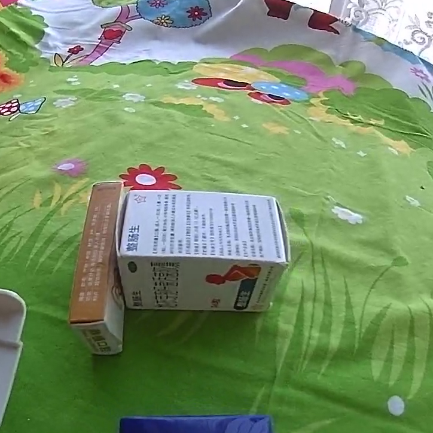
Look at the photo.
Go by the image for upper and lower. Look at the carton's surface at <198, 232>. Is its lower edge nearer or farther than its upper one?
Nearer
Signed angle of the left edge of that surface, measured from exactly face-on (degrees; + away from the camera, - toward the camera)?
-6
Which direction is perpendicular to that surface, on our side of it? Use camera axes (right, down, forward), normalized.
x=0.12, y=-0.69, z=-0.71
